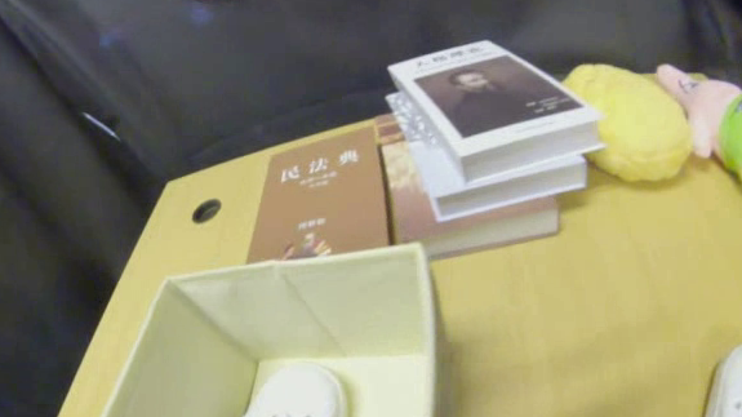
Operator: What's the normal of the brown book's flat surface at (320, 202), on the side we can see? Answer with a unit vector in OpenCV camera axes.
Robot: (-0.32, -0.70, -0.64)
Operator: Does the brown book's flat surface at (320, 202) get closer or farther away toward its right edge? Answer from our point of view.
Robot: Closer.
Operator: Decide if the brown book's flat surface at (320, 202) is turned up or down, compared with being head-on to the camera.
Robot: Up.
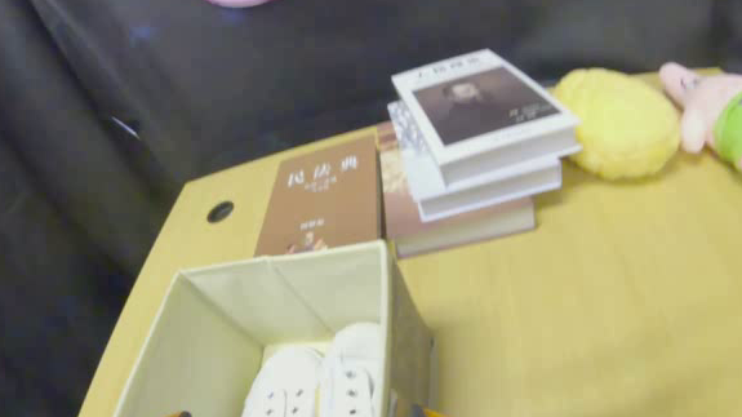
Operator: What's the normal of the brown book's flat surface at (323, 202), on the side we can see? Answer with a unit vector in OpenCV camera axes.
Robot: (-0.35, -0.69, -0.63)
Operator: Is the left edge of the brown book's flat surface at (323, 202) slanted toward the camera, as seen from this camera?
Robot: No.
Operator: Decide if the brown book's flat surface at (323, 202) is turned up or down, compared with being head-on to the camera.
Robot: Up.
